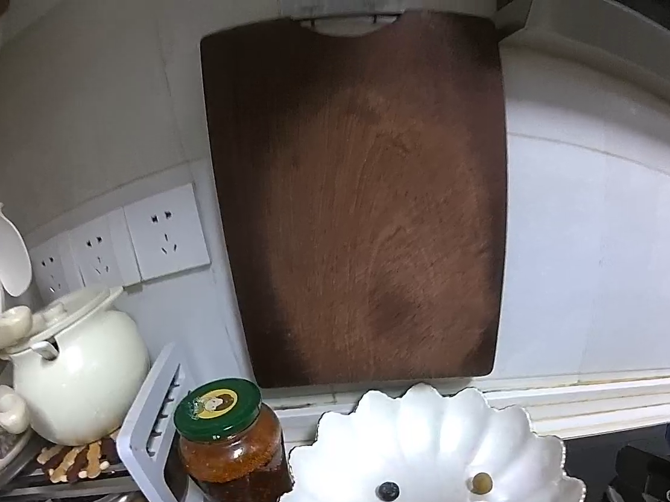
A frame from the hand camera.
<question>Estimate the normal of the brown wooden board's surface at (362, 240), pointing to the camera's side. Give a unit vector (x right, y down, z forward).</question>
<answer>[-0.03, 0.22, -0.98]</answer>
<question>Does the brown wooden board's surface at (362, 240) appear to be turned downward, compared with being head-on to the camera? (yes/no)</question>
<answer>Yes.</answer>
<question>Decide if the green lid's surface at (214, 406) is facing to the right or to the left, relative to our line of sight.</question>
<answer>Left.</answer>
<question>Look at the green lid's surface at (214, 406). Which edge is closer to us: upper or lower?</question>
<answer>Lower.</answer>
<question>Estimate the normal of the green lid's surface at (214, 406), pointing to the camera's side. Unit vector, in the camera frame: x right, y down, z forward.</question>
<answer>[-0.10, -0.97, -0.24]</answer>
